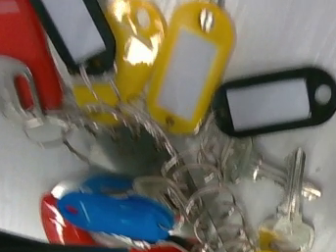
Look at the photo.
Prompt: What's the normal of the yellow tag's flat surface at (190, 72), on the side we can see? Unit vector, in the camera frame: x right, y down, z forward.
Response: (-0.30, 0.24, -0.92)

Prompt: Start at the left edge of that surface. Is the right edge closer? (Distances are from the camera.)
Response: yes

